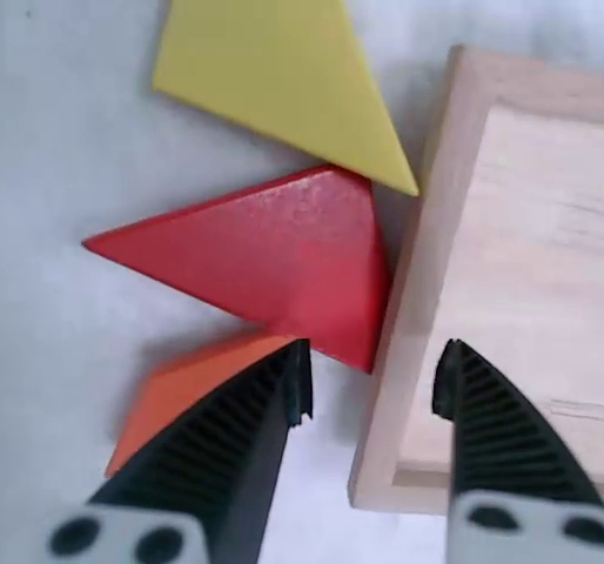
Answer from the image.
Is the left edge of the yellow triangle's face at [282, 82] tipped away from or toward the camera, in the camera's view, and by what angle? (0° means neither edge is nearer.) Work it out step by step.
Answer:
Normal (right, down, forward): x=-0.08, y=0.23, z=-0.97
Result: 7° away from the camera.
